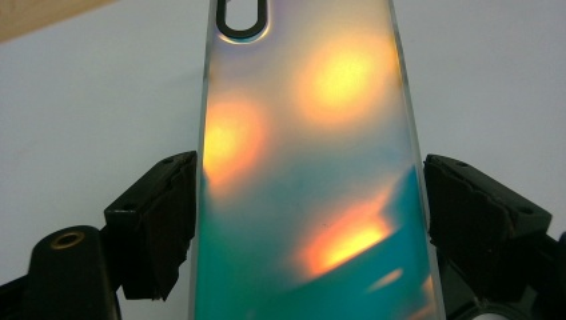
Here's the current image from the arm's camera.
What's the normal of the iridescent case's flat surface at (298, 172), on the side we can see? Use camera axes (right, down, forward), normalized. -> [0.02, -0.25, -0.97]
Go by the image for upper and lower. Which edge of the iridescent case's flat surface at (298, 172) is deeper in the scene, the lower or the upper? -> The upper edge
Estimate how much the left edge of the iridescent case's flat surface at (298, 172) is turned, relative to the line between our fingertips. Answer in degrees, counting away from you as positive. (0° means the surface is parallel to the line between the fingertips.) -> -1
